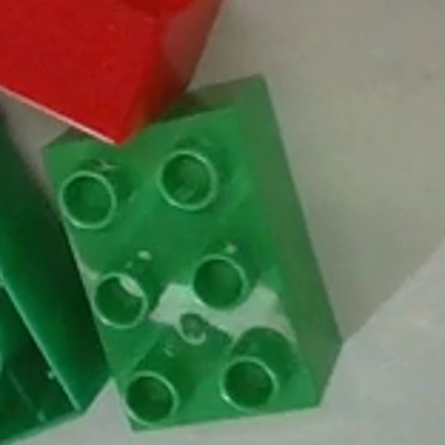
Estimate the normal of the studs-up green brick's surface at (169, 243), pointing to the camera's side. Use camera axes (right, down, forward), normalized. [-0.26, 0.35, -0.90]
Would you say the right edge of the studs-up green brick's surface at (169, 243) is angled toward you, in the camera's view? Yep
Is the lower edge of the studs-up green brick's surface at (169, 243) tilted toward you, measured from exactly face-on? Nope
